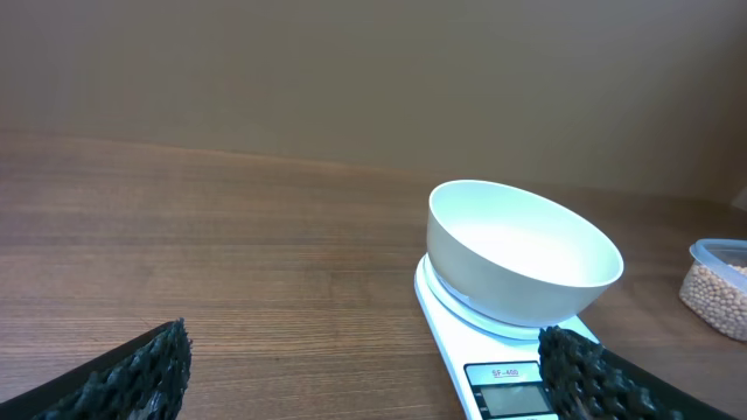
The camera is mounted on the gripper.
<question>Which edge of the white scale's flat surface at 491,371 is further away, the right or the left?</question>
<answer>Right</answer>
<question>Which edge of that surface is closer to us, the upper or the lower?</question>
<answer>Lower</answer>
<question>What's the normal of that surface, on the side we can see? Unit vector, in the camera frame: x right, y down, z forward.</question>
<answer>(0.16, -0.82, -0.55)</answer>
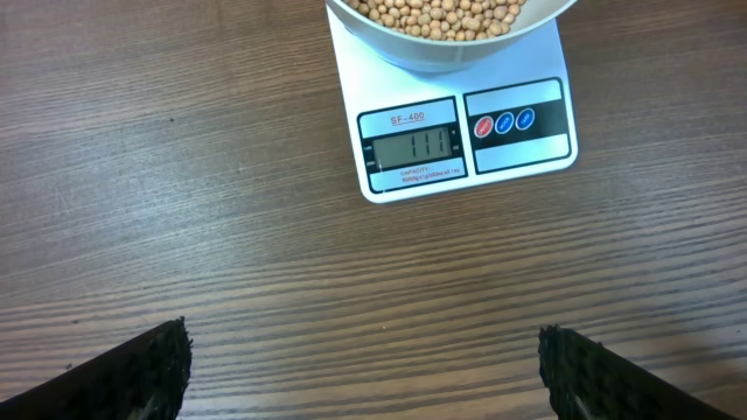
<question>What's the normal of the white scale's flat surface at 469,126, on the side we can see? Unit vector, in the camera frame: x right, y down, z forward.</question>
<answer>(-0.01, 0.05, -1.00)</answer>
